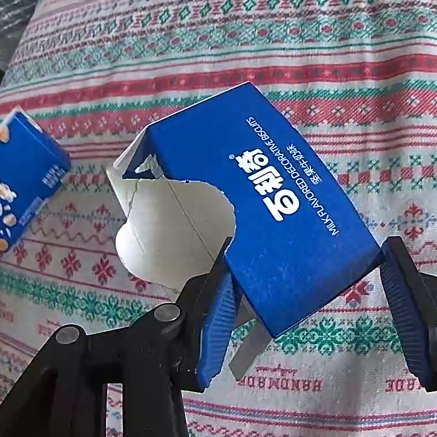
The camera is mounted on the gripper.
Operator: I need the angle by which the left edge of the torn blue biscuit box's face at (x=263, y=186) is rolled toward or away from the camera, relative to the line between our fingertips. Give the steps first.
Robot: Normal (right, down, forward): x=-0.10, y=-0.39, z=-0.91
Line between the fingertips: x=0.96, y=0.03, z=-0.27
Result: toward by 8 deg
